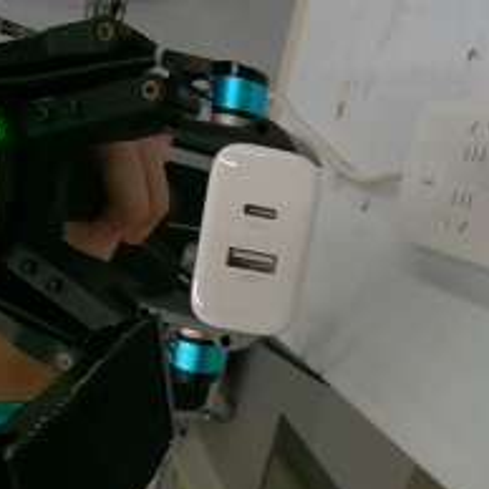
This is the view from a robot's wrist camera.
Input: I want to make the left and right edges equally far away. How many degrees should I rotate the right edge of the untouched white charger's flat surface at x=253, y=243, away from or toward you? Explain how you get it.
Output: Normal (right, down, forward): [-0.12, 0.07, -0.99]
Result: turn it 6° away from me
